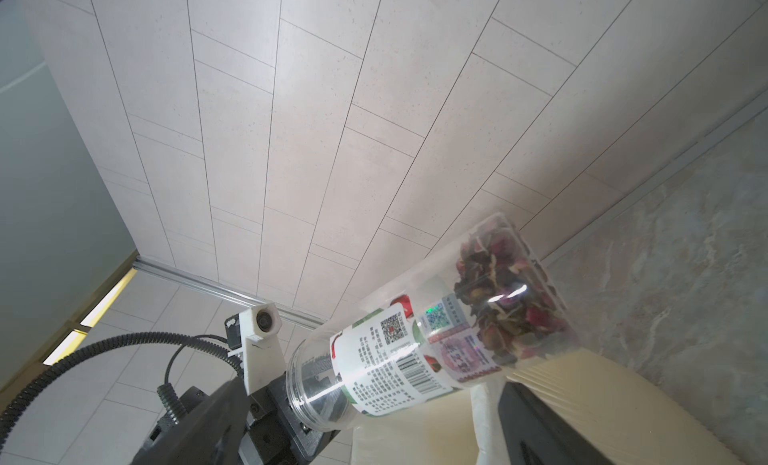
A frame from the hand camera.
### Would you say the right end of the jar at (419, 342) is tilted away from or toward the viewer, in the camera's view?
Toward

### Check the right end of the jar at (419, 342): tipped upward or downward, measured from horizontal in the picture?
Up

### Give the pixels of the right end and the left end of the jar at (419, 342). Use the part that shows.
(554, 286) and (287, 396)

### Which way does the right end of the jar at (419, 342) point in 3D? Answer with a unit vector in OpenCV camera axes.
x=0.76, y=-0.49, z=-0.42

